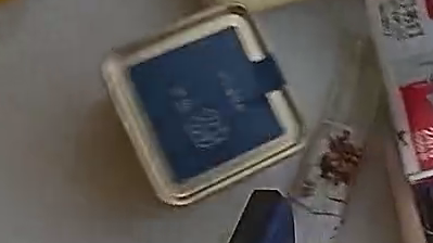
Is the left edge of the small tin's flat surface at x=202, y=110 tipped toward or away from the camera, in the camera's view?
toward
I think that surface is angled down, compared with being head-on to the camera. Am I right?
no
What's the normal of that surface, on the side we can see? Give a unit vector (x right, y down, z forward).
(0.16, -0.15, -0.98)
